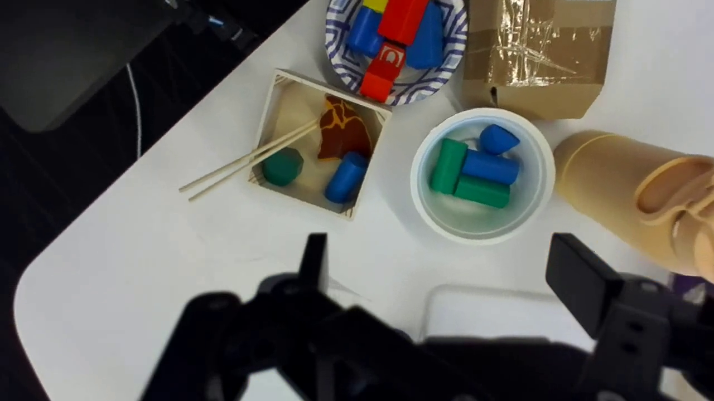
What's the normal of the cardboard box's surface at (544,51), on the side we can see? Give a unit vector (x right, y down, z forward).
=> x=0.00, y=0.30, z=-0.95
